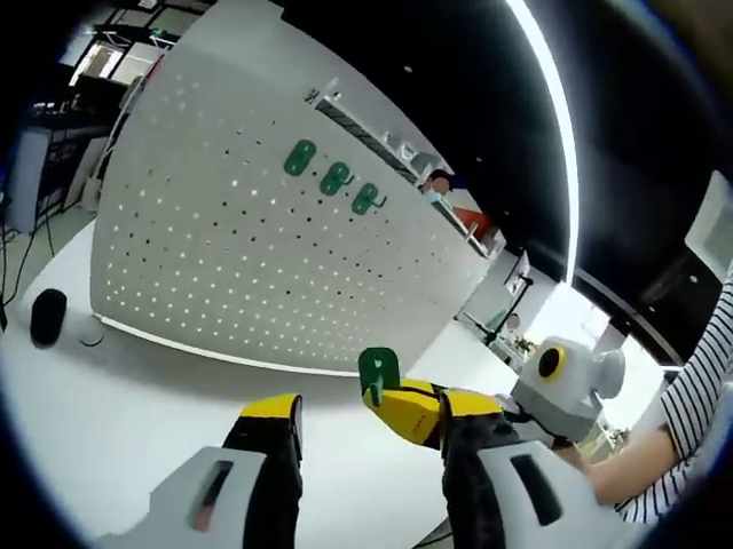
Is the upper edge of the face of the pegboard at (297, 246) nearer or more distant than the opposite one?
nearer
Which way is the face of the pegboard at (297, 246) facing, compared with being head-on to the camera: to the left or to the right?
right
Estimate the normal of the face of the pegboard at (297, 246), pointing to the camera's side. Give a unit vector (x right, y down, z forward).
x=0.46, y=0.48, z=-0.75
